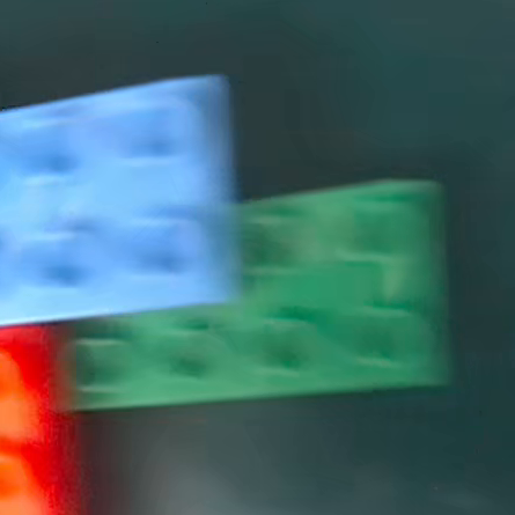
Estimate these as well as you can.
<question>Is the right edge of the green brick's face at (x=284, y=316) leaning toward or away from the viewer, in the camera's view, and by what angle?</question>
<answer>Away by 3 degrees.</answer>
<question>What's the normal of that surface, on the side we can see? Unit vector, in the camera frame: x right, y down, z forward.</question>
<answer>[0.02, -0.03, -1.00]</answer>
